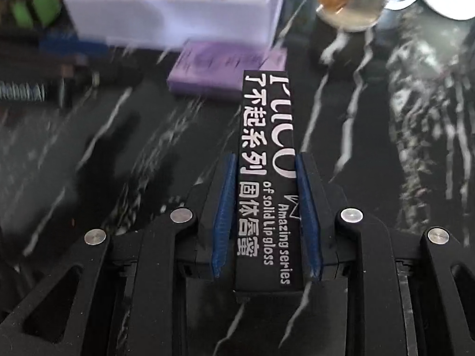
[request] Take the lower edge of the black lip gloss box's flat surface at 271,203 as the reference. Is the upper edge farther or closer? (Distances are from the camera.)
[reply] farther
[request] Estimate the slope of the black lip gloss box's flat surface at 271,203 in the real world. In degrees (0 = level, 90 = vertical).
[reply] 0°
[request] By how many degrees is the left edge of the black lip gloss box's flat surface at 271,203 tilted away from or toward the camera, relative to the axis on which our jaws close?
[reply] 1° toward
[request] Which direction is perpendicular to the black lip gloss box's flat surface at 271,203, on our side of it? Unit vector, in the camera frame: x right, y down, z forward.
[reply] (-0.07, -0.40, -0.92)
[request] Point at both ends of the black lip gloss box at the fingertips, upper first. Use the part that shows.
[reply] 266,69 and 269,292
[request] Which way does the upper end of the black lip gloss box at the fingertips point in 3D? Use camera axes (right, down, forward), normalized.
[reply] (0.04, -0.92, 0.39)
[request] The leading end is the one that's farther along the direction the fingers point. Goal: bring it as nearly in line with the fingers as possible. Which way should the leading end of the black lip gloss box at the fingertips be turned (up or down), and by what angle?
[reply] turn it 33° down
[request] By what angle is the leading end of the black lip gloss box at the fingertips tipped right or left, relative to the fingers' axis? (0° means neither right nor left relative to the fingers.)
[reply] 1° left
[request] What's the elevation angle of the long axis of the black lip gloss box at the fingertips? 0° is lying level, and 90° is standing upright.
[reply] 0°
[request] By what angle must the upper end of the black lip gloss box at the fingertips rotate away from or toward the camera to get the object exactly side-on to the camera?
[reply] turn it 26° toward the camera
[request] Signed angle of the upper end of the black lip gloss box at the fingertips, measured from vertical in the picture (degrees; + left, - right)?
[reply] 1
